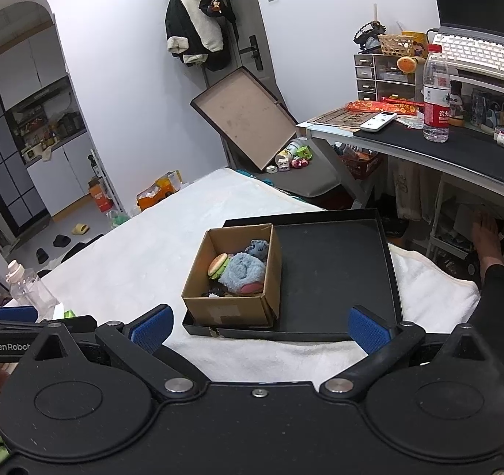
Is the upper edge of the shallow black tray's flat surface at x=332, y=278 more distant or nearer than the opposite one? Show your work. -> Normal (right, down, forward): (-0.22, -0.76, -0.61)
Result: More distant.
